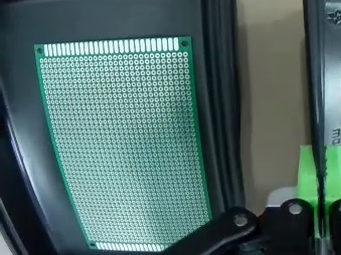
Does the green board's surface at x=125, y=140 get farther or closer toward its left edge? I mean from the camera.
Farther.
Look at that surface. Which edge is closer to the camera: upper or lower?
Upper.
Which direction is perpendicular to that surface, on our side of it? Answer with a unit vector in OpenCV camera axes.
[-0.15, 0.42, -0.90]
